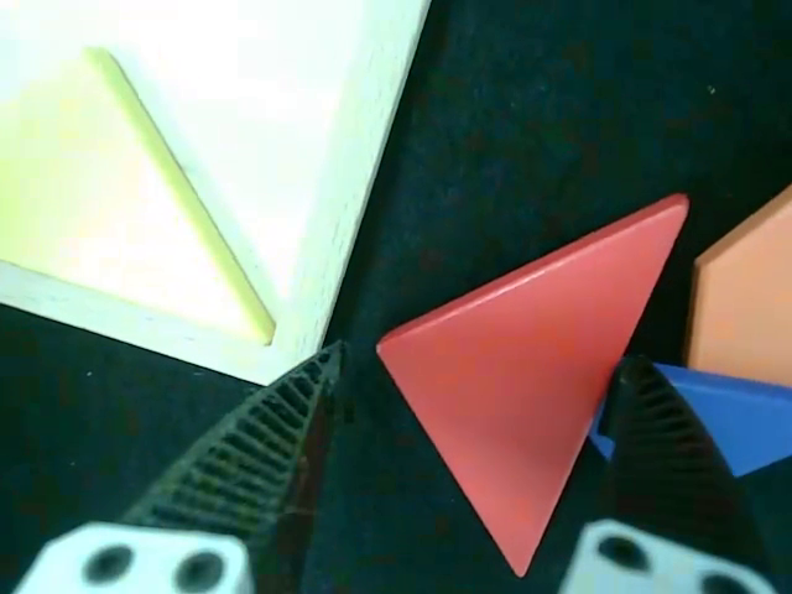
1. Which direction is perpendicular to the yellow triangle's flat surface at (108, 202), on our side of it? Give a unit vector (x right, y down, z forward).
x=-0.04, y=0.31, z=-0.95
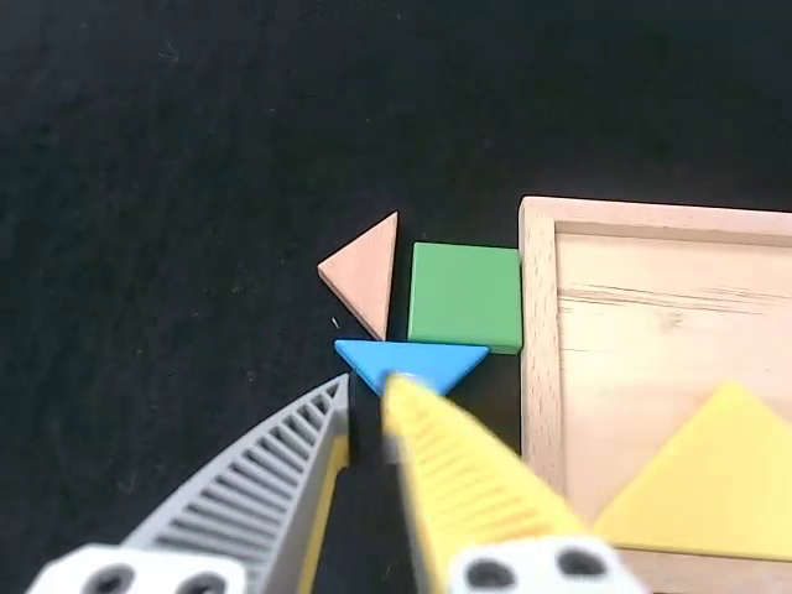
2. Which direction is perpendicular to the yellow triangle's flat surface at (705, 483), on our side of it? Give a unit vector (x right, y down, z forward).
x=0.02, y=-0.41, z=-0.91
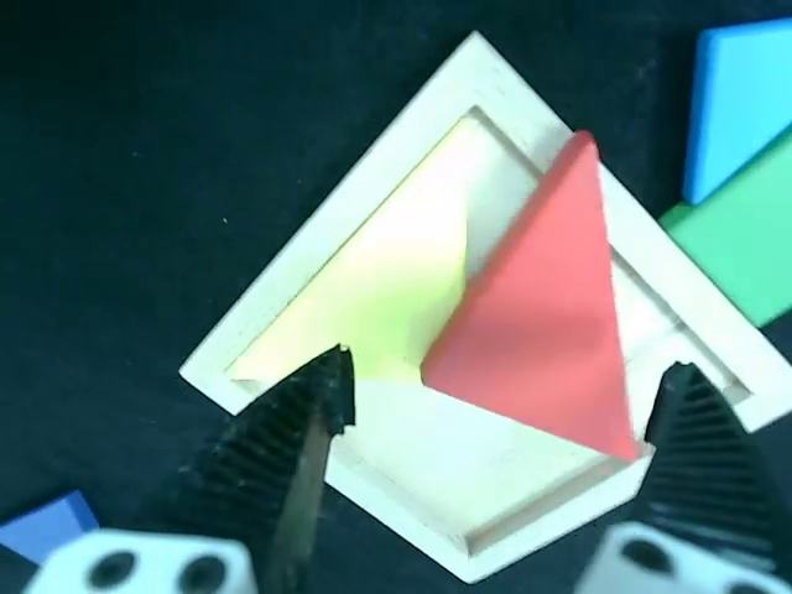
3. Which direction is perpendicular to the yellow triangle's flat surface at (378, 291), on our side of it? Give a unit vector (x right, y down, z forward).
x=-0.04, y=0.49, z=-0.87
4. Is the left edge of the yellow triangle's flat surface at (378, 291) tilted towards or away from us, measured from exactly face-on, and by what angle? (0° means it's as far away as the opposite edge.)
away by 4°
